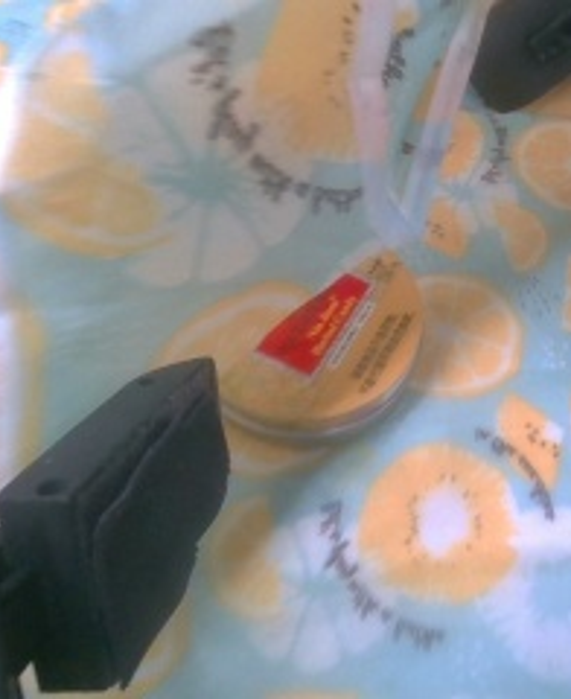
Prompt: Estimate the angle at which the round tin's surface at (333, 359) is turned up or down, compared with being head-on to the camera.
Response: 25° up

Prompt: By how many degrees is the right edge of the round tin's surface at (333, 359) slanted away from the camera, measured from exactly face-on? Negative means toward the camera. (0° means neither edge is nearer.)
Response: -3

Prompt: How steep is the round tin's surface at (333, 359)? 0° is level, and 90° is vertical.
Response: 4°

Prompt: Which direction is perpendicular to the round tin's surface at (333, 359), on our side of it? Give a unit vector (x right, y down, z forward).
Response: (-0.11, -0.43, -0.89)

